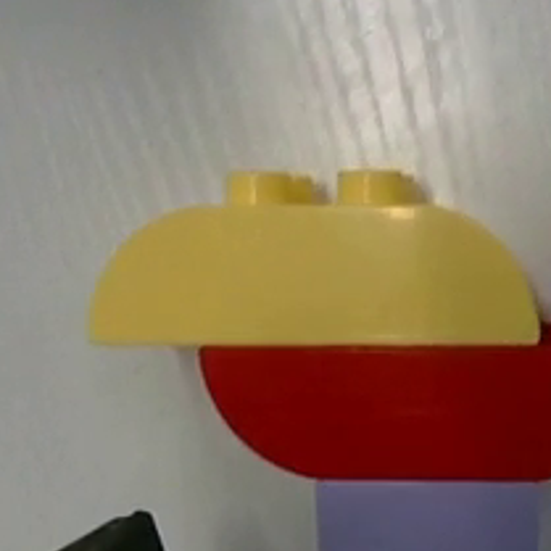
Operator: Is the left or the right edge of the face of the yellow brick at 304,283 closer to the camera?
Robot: right
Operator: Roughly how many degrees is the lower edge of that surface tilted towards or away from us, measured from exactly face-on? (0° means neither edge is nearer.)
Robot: 2° away
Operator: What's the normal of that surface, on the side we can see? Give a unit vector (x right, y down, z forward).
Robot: (-0.22, 0.03, -0.97)
